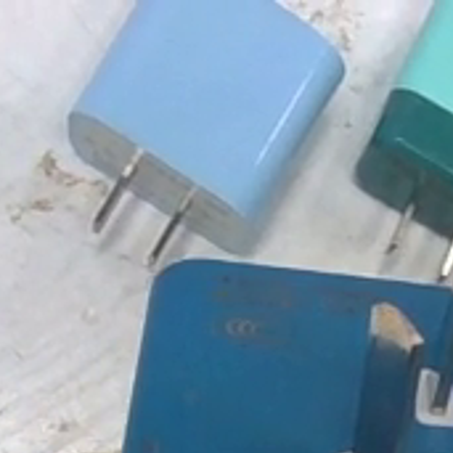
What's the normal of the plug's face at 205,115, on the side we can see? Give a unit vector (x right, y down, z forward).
(0.10, -0.32, -0.94)
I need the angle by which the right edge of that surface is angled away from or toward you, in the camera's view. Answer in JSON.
{"direction": "away", "degrees": 6}
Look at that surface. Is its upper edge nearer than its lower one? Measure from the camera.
no
